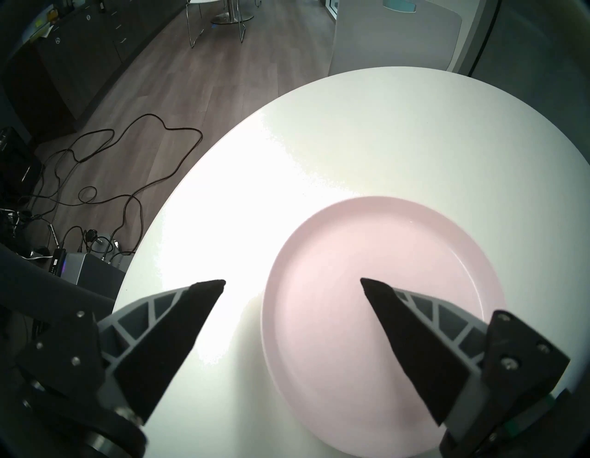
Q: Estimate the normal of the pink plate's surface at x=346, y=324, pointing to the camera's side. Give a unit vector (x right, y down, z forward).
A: [0.02, -0.47, -0.88]
